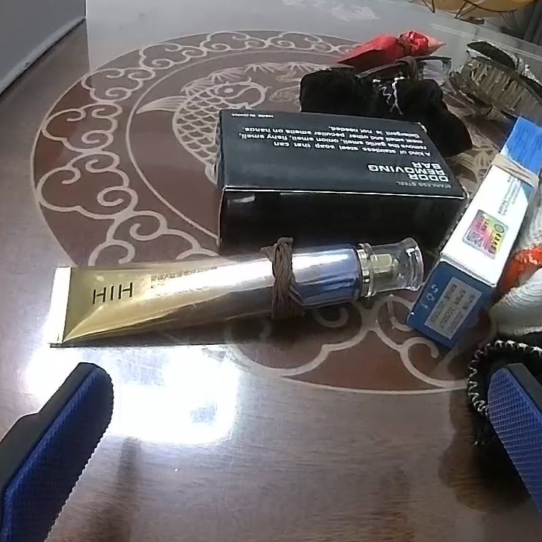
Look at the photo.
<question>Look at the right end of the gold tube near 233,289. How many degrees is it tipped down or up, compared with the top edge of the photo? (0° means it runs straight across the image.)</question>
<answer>Up by 8°</answer>
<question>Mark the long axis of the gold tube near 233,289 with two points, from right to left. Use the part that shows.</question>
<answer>422,261 and 45,312</answer>
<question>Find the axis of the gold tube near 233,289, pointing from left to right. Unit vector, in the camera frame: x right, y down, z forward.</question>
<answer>(0.99, -0.14, 0.03)</answer>
